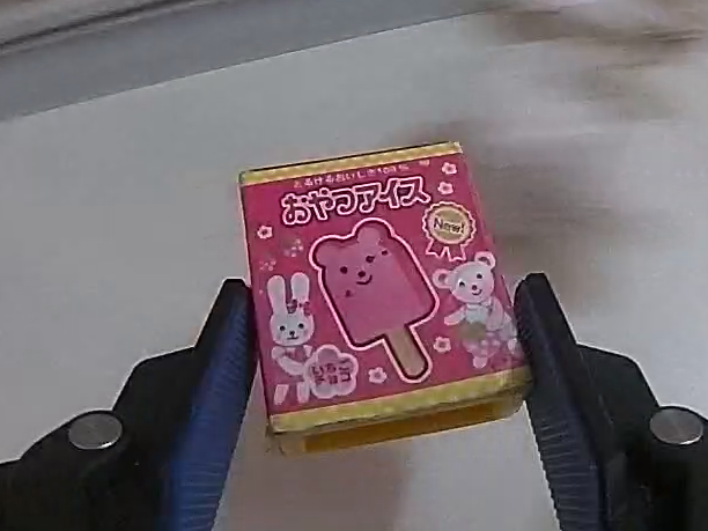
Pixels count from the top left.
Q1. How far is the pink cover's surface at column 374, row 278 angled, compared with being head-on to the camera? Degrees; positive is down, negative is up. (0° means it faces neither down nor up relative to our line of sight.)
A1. -25

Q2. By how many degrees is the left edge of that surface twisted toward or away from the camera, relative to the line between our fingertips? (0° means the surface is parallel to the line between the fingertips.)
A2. 0 degrees

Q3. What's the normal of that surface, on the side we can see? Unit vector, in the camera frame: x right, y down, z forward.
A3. [-0.02, -0.44, -0.90]

